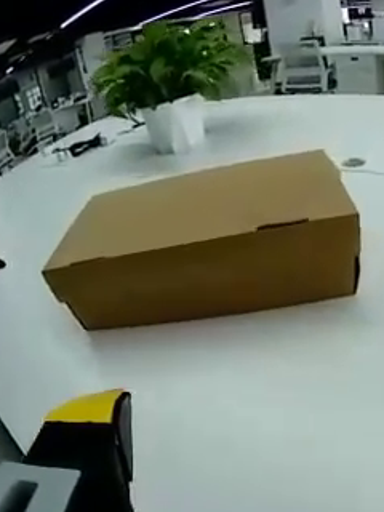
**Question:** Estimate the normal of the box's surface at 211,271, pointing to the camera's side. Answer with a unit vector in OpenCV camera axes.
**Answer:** x=-0.12, y=0.64, z=-0.76

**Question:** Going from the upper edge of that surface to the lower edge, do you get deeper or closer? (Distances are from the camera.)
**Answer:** Deeper

